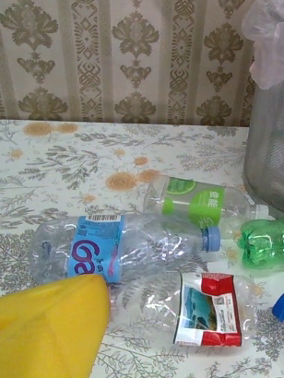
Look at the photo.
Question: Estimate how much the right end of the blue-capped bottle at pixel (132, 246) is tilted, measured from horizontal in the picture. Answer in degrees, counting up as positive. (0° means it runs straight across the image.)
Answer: 0

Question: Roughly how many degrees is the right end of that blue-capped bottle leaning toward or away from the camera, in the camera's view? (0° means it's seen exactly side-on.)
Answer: 10° away

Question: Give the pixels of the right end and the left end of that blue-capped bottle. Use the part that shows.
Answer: (219, 246) and (30, 247)

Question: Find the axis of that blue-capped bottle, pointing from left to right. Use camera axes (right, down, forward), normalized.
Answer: x=0.98, y=0.09, z=0.18

